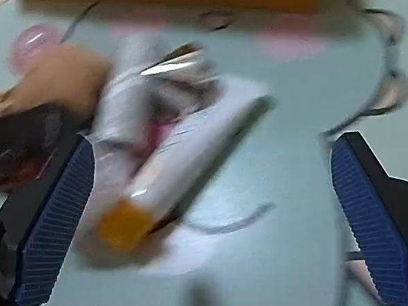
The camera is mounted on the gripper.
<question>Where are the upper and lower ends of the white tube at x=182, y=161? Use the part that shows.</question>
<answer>x=255, y=78 and x=106, y=242</answer>
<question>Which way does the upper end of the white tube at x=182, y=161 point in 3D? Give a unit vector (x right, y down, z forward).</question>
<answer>[0.61, -0.71, 0.35]</answer>
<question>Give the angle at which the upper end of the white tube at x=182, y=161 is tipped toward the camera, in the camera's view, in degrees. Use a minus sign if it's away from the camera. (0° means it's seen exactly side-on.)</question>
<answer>-19</answer>
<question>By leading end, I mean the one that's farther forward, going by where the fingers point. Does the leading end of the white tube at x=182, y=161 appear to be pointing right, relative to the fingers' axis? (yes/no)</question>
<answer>yes</answer>
